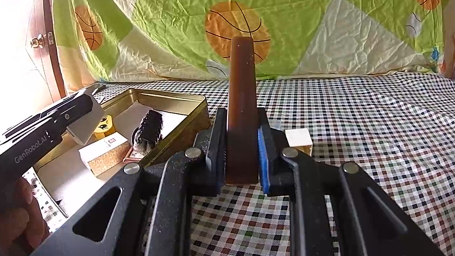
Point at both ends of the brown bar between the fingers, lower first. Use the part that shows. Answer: (240, 185) and (244, 36)
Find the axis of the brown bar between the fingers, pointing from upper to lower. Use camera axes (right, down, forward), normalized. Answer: [-0.06, 0.94, -0.34]
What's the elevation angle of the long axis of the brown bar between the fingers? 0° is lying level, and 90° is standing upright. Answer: 36 degrees.
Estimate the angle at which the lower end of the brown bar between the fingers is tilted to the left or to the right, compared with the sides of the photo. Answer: To the left by 1 degree.
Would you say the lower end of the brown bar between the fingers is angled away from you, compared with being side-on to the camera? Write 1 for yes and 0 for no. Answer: 0
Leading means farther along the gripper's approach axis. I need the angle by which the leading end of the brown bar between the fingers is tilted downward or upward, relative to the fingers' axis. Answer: Upward by 37 degrees.
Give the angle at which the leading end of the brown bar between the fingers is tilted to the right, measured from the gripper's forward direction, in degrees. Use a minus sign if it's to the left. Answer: 2
